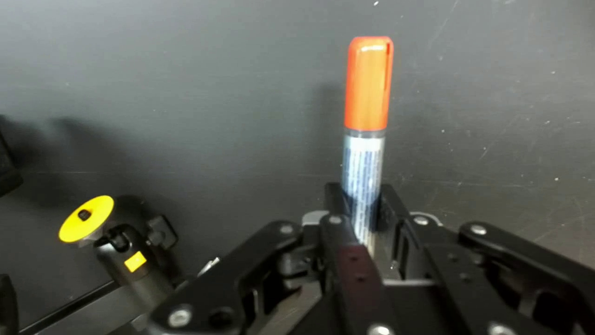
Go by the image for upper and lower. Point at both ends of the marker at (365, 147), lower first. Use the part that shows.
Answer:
(359, 253) and (371, 36)
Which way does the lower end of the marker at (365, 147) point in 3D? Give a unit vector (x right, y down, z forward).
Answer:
[0.01, 0.95, 0.32]
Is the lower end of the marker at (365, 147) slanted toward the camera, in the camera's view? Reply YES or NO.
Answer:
NO
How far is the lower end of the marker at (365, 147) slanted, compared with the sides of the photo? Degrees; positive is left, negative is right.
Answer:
3
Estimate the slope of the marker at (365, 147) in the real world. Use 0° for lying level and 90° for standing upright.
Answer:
3°
